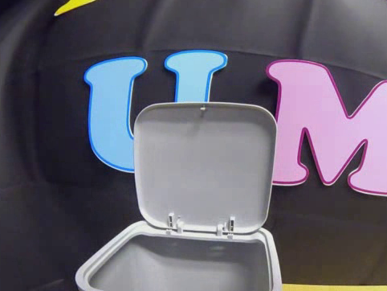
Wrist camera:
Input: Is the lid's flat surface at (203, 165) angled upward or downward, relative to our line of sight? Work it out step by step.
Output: Normal (right, down, forward): [-0.21, 0.08, -0.97]
Result: Down.
